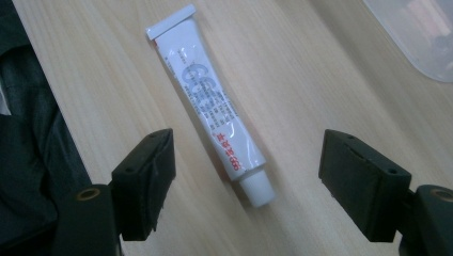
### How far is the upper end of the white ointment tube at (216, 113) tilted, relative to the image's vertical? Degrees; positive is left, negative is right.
28

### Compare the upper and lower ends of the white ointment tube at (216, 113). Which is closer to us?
the lower end

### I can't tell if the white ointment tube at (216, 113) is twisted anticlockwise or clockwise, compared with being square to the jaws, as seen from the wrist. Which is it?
anticlockwise

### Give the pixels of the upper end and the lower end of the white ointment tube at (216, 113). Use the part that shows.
(166, 17) and (264, 204)

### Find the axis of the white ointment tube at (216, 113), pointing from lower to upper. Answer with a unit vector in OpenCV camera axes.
(-0.45, -0.85, 0.26)

